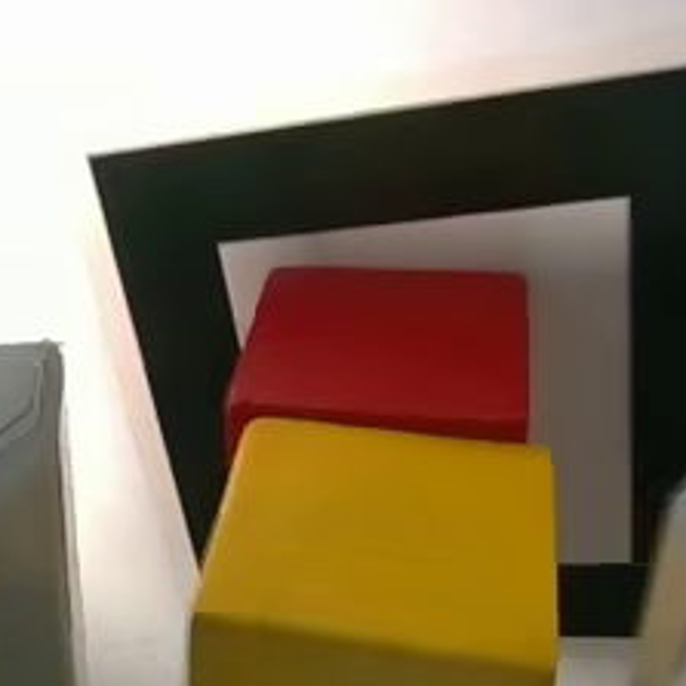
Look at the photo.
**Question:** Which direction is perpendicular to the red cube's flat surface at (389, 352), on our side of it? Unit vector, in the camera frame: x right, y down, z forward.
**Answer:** [-0.01, -0.84, -0.55]

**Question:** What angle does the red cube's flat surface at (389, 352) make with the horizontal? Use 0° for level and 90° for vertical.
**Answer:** 88°

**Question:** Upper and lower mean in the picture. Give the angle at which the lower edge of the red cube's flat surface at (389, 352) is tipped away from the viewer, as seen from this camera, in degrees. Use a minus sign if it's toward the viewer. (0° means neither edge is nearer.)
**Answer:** -56

